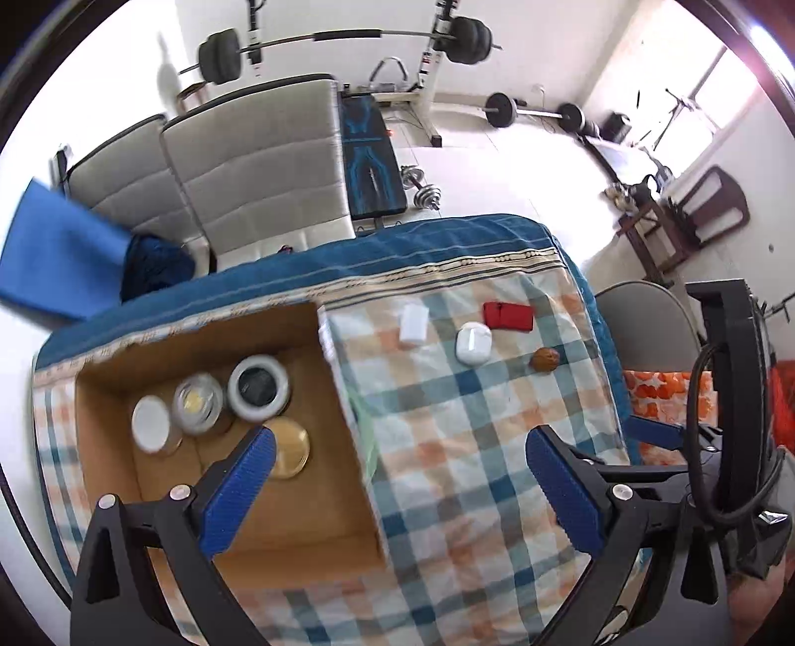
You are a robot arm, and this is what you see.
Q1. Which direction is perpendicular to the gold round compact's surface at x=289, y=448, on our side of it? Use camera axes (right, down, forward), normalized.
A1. (0.09, -0.34, -0.94)

